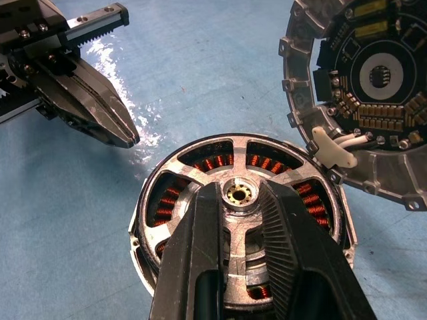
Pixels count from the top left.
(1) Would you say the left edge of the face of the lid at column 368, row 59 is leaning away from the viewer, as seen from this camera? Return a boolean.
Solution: true
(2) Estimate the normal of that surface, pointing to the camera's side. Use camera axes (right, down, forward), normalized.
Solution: (-0.88, 0.30, -0.36)
